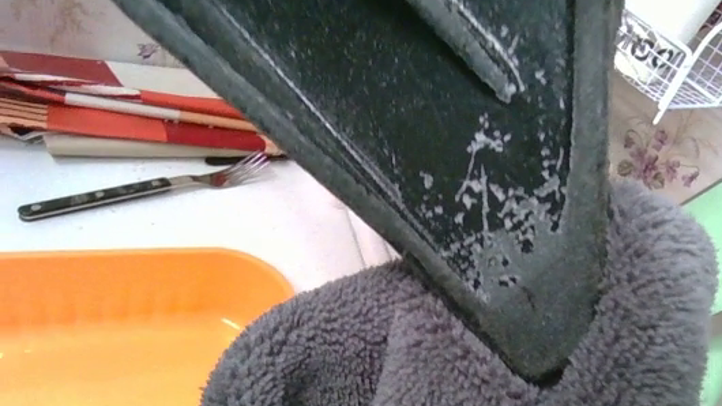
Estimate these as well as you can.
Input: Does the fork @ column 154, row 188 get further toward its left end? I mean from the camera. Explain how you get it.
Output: Ends: left column 17, row 211; right column 270, row 168
Axis, right to left (right, down, forward): (-0.70, 0.19, -0.69)
Result: no
